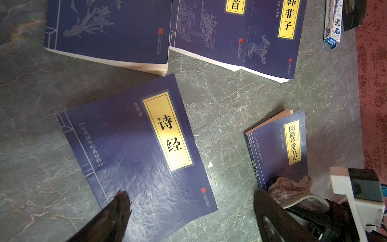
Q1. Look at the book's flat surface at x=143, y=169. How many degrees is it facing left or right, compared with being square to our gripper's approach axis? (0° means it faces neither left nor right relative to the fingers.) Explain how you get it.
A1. Normal (right, down, forward): x=0.32, y=0.09, z=-0.94
Fingers: x=-0.01, y=-0.46, z=0.89
Result: Right by 20 degrees

